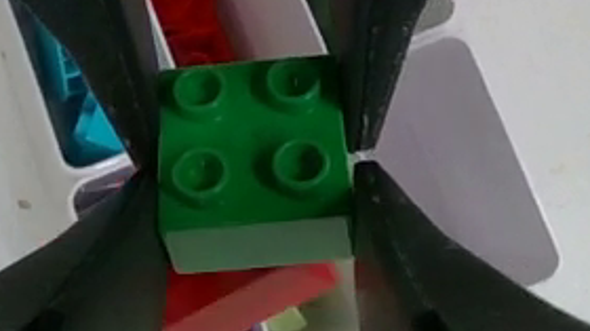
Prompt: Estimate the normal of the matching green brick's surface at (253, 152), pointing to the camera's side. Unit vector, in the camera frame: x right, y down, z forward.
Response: x=-0.06, y=-0.39, z=-0.92

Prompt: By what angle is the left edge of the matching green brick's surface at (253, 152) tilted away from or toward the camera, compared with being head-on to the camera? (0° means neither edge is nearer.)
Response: 6 degrees away

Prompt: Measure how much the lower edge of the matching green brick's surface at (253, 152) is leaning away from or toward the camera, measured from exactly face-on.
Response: 24 degrees toward

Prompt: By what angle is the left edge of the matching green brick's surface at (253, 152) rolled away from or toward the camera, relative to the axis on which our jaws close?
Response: 3 degrees away

